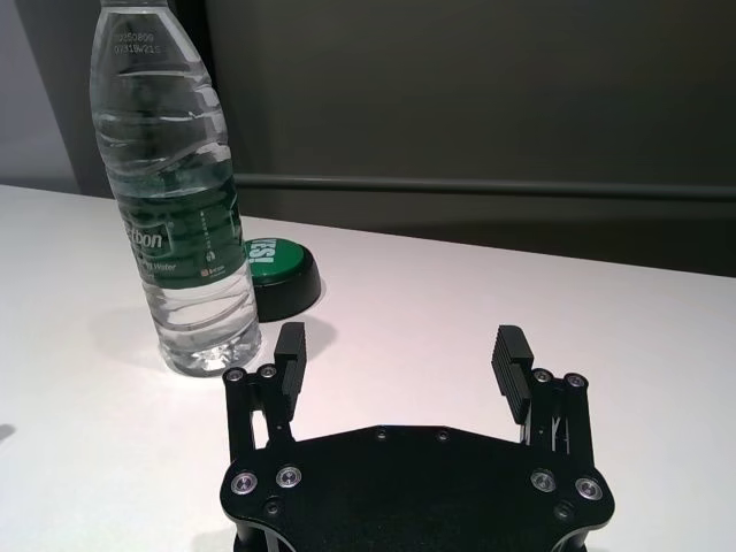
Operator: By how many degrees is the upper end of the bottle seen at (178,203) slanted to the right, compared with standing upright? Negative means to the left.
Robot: -1
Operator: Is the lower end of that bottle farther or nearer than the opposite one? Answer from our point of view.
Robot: Farther
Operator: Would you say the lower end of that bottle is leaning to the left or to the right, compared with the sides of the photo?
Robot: To the right
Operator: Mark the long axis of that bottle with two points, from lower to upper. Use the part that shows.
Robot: (219,373) and (130,0)
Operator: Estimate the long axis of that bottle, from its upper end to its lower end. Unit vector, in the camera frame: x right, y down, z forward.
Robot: (0.03, 0.88, 0.48)
